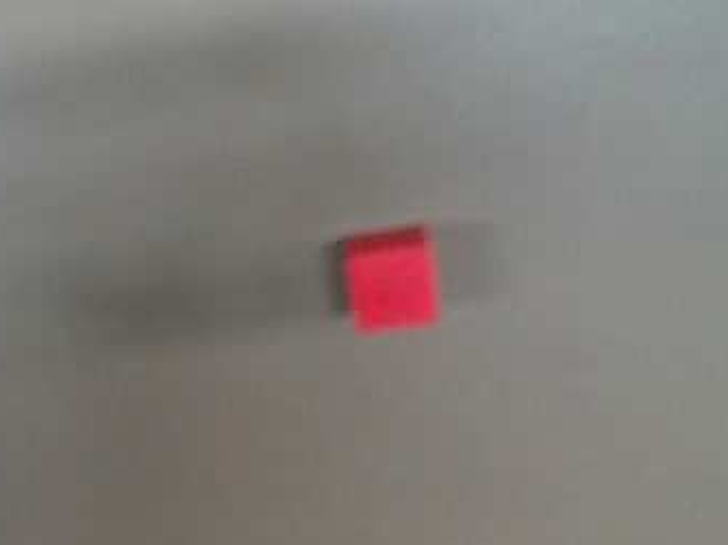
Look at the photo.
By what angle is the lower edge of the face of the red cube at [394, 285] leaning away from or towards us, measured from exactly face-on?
17° away from us
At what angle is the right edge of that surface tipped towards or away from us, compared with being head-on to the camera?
0°
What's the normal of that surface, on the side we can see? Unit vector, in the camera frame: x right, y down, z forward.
x=-0.03, y=0.28, z=-0.96
